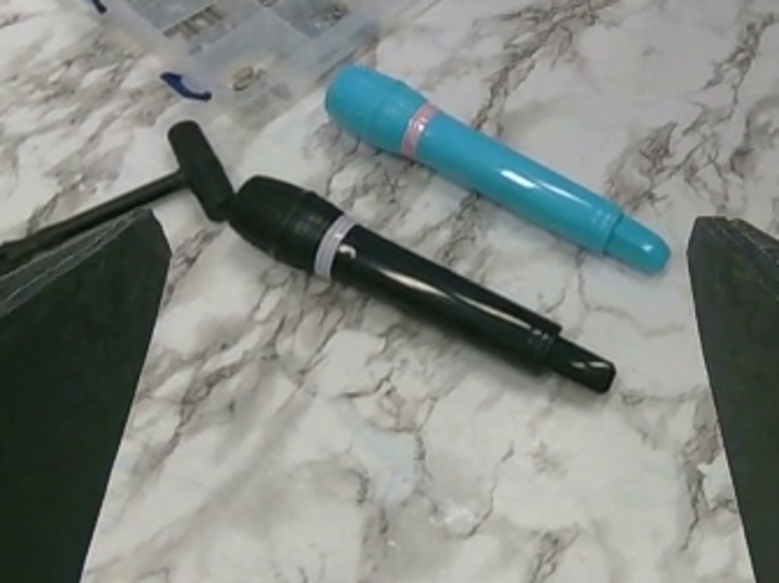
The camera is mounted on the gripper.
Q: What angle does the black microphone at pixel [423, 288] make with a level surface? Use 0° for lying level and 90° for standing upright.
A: 3 deg.
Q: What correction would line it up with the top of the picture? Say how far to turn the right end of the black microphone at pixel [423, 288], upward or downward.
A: Turn it 26 deg upward.
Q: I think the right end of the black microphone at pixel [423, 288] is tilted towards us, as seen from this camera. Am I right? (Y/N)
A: Y
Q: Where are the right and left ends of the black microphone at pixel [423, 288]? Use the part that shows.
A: [614, 379] and [235, 197]
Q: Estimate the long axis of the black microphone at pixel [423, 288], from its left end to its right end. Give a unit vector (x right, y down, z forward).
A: (0.88, 0.43, -0.21)
